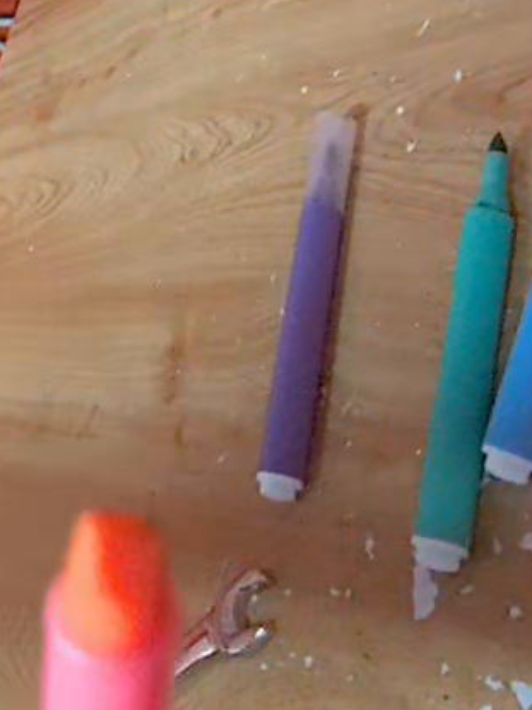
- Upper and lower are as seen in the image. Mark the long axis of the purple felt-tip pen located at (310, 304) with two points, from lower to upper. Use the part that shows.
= (280, 501) and (338, 112)
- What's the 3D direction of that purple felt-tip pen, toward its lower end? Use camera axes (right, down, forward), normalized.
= (-0.17, 0.93, -0.33)
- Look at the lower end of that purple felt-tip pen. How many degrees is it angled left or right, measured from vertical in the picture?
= Left by 8°
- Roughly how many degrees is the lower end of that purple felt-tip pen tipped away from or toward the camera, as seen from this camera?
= Toward the camera by 22°
